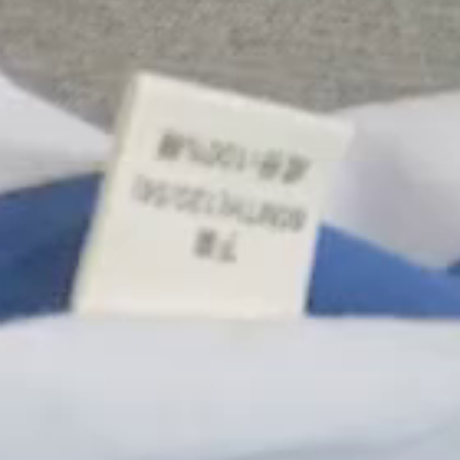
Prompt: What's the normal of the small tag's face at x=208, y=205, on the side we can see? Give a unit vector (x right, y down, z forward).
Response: x=0.58, y=0.04, z=-0.82

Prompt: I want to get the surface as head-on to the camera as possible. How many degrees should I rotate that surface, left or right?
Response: Turn it left by 35°.

